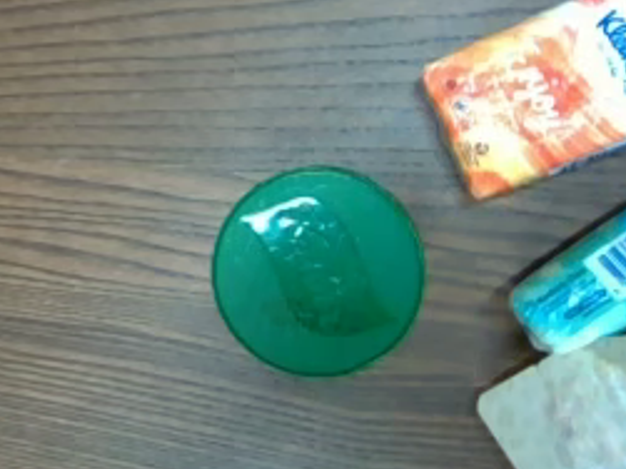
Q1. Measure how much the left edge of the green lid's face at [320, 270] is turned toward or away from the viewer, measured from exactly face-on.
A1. away from the viewer by 4°

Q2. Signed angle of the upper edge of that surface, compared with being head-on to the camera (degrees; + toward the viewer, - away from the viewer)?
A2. 7

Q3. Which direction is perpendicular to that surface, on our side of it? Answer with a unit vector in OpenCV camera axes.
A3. (-0.07, 0.07, -0.99)

